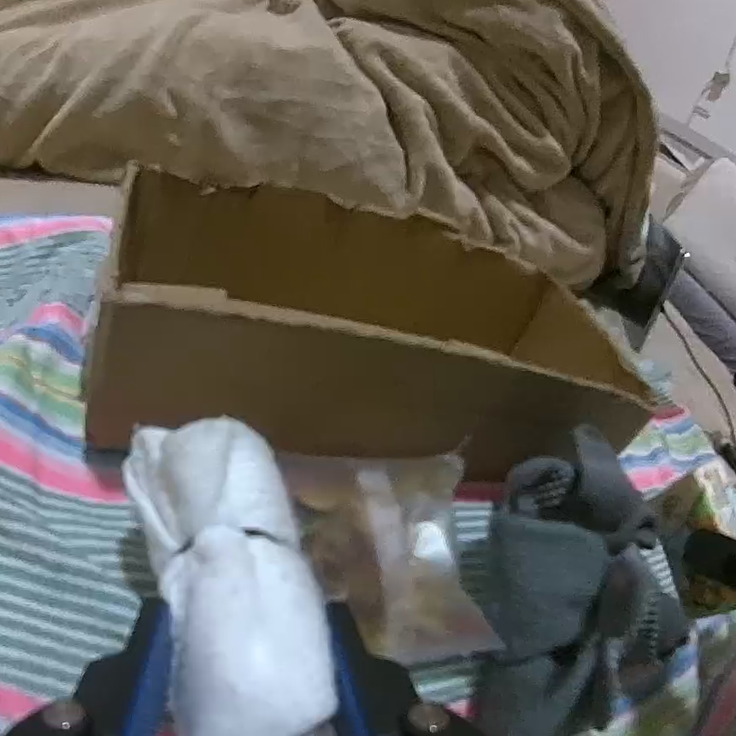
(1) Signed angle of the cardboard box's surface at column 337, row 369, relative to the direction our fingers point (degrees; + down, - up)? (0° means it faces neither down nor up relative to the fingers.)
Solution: 40
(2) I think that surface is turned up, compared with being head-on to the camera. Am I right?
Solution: no
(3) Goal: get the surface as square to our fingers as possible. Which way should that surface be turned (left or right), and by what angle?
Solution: turn it 7 degrees left
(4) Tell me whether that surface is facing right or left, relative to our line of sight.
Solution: right
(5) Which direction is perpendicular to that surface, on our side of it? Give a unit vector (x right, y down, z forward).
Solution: (0.24, 0.68, -0.69)
